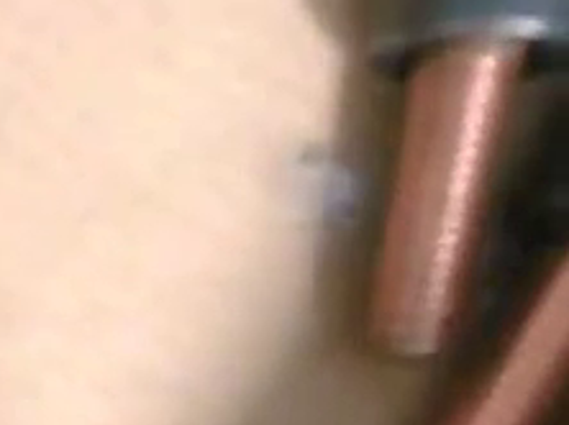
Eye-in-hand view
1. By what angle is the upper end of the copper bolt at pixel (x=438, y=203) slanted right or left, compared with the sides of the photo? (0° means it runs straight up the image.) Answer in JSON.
{"direction": "right", "degrees": 12}
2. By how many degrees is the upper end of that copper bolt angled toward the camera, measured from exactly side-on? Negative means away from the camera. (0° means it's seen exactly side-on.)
-4
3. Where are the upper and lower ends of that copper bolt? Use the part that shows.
(x=471, y=38) and (x=405, y=356)
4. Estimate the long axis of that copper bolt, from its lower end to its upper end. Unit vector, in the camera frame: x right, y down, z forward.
x=0.12, y=-0.99, z=0.05
